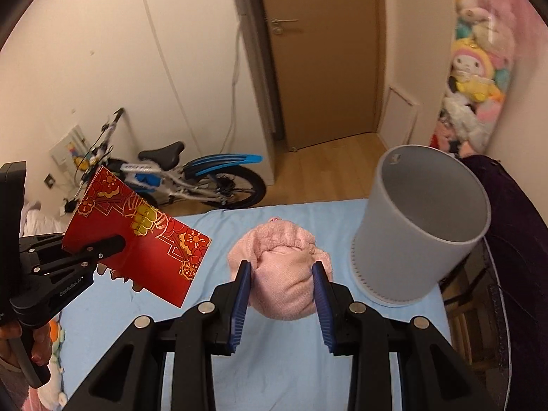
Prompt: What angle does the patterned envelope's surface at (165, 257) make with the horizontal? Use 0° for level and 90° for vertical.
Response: 33°

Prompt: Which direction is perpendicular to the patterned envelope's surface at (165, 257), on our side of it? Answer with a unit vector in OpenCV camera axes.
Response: (0.28, -0.32, -0.90)

